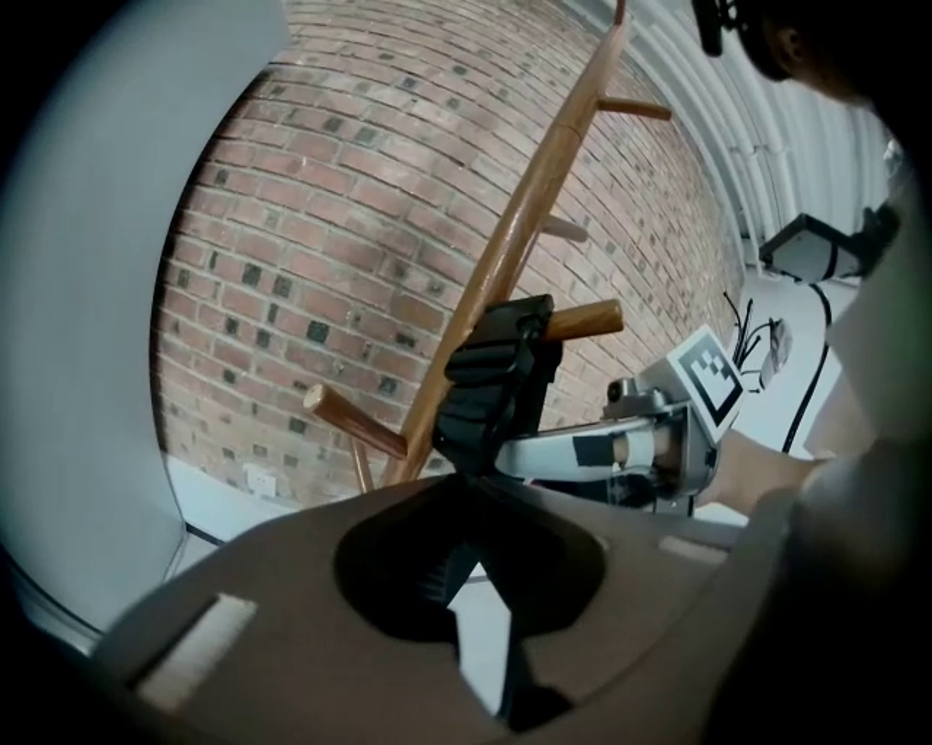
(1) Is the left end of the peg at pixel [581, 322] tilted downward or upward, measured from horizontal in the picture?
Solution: down
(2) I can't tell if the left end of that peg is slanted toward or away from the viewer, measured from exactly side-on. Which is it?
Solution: away
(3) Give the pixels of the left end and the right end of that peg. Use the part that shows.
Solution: [542, 331] and [622, 313]
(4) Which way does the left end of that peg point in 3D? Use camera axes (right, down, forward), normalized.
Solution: [-0.70, 0.10, 0.70]
